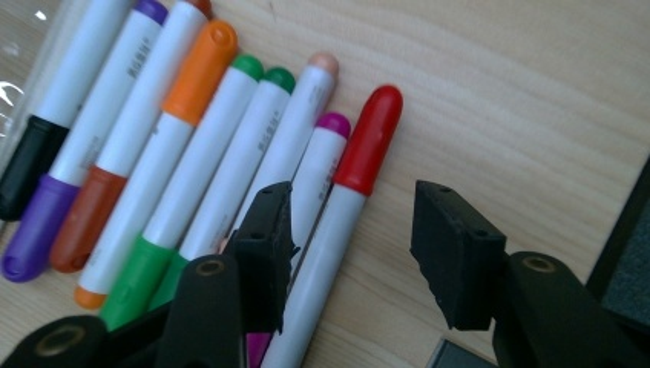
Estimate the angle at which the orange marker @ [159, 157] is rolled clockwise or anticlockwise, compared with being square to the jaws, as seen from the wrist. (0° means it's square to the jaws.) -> 26 degrees clockwise
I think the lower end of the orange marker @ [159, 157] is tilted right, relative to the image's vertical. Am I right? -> no
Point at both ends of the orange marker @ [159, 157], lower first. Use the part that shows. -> [86, 307] and [225, 22]
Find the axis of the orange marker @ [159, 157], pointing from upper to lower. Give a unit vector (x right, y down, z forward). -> x=-0.41, y=0.91, z=-0.07
